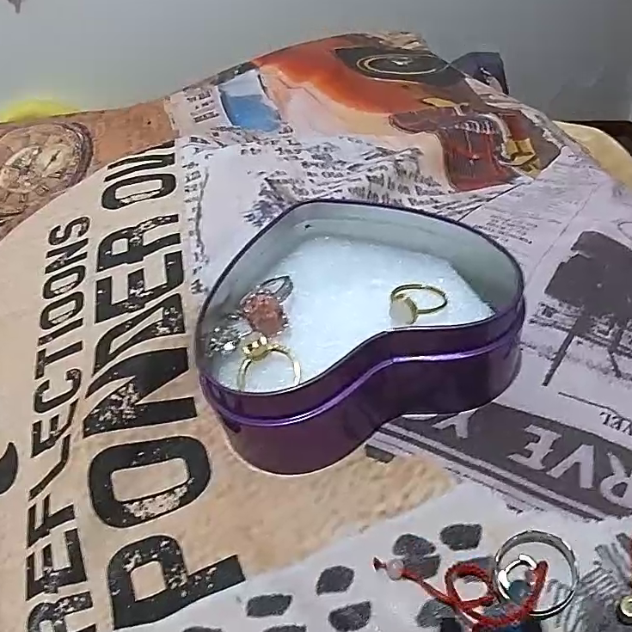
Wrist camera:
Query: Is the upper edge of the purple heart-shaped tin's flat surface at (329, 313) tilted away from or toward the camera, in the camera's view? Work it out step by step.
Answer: Normal (right, down, forward): x=-0.14, y=-0.80, z=-0.58
Result: away from the camera
